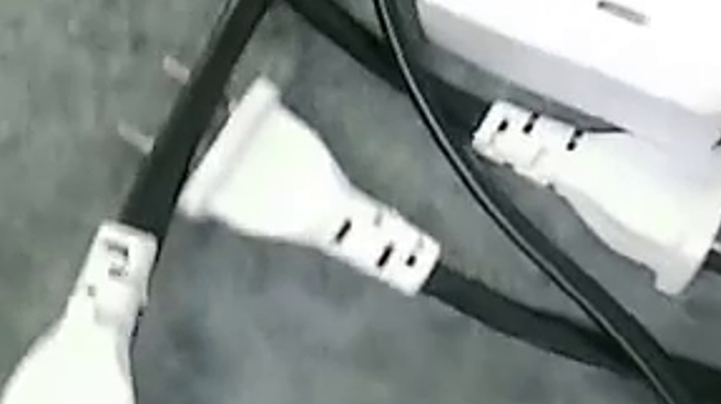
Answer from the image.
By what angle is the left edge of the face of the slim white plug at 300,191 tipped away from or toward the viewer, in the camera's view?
4 degrees toward
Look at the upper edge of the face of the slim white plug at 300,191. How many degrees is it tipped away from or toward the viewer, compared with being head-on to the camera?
5 degrees away
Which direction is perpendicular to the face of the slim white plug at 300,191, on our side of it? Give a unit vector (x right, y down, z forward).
x=0.12, y=-0.08, z=-0.99
